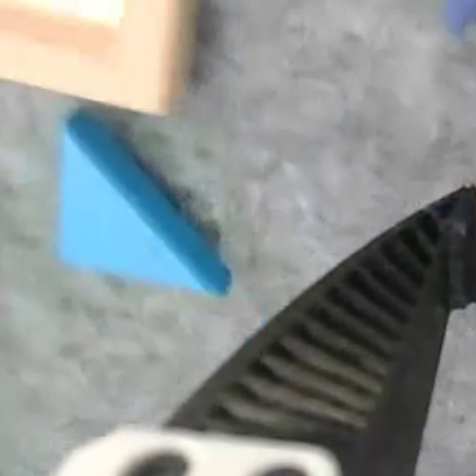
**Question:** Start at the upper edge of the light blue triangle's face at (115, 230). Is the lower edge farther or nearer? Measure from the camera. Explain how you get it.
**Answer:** Normal (right, down, forward): [-0.35, 0.56, -0.75]
Result: Farther.

